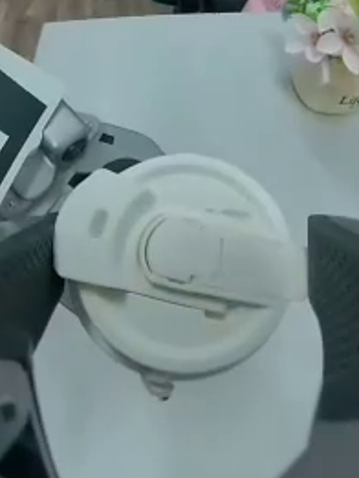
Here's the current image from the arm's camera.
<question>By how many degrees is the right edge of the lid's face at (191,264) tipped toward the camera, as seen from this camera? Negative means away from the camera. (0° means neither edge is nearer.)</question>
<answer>-6</answer>
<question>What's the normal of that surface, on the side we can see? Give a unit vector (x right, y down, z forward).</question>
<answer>[0.07, 0.00, -1.00]</answer>
